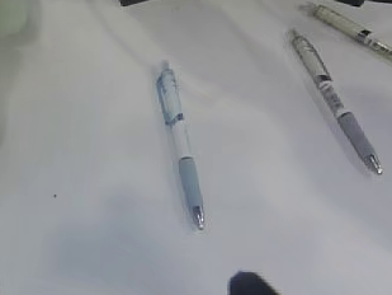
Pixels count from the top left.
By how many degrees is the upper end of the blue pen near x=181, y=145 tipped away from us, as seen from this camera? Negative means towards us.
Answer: 30
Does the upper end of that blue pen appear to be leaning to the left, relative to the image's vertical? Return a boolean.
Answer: True
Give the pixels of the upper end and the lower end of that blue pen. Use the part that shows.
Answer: x=161, y=62 and x=201, y=229
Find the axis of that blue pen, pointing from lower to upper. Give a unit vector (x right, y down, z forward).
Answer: x=-0.21, y=-0.85, z=0.48
